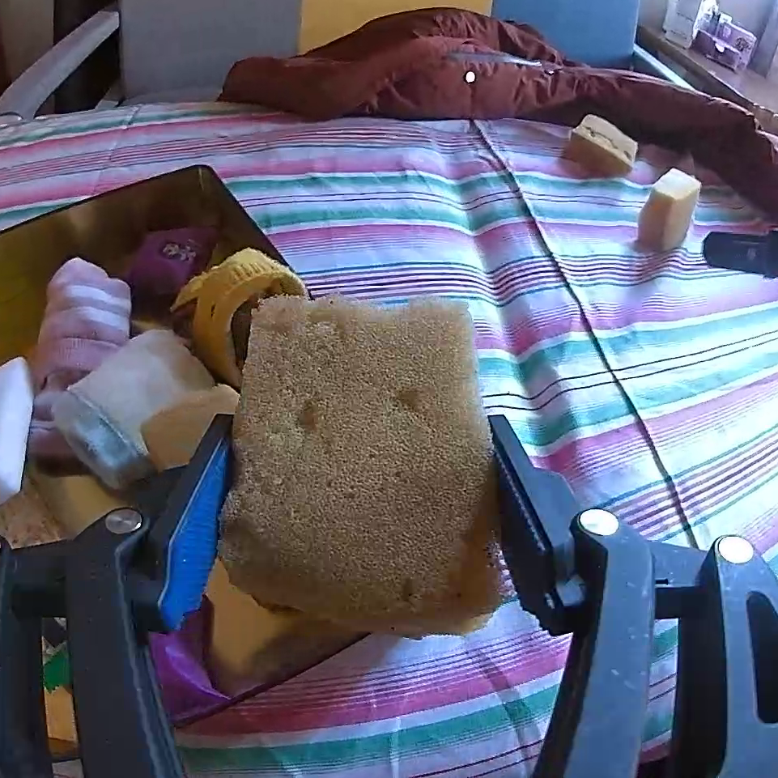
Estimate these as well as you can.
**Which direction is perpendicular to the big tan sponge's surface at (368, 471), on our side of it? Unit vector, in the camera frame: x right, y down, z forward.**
[0.17, -0.31, -0.93]

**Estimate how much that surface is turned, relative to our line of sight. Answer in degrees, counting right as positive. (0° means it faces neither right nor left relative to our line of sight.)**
8

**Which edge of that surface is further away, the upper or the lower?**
the upper edge

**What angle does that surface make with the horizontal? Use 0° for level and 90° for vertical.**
15°

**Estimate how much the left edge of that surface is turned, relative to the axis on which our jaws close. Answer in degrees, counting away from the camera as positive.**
-6

